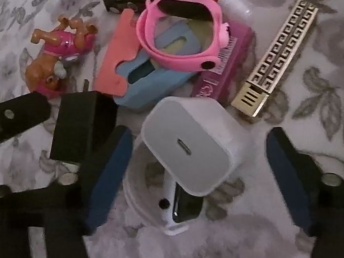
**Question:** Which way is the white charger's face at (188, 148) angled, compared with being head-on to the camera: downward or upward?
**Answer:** down

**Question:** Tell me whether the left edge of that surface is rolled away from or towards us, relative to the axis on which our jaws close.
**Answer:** away

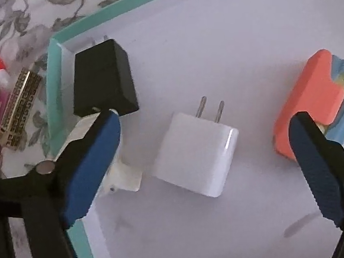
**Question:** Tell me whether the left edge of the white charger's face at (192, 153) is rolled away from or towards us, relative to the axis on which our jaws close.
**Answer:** away

